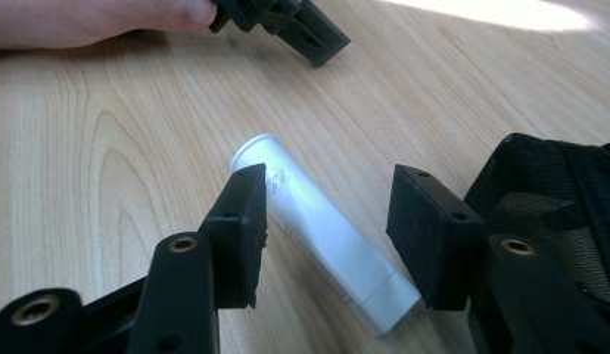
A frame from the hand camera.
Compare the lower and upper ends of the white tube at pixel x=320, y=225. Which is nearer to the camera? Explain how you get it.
Ends: upper x=251, y=139; lower x=398, y=320
Axis, lower to upper (right, down, forward): [-0.61, -0.71, 0.35]
Result: Lower.
